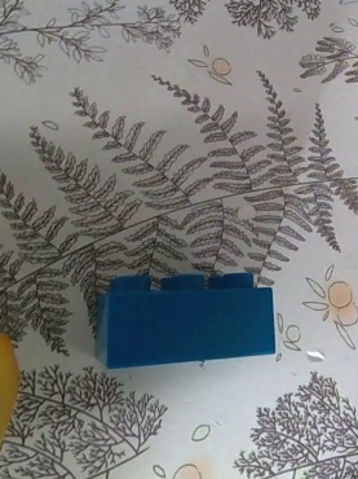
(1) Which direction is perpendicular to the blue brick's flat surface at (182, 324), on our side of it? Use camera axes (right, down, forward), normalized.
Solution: x=0.25, y=-0.10, z=-0.96
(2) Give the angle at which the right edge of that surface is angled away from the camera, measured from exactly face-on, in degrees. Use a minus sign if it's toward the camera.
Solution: 15
